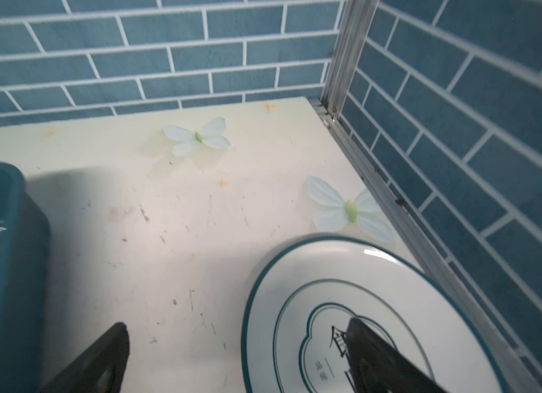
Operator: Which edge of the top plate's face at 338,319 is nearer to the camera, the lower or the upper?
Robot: Lower
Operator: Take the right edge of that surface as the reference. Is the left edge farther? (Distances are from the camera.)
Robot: No
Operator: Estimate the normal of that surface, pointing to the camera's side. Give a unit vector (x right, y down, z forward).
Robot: x=0.11, y=-0.67, z=-0.73
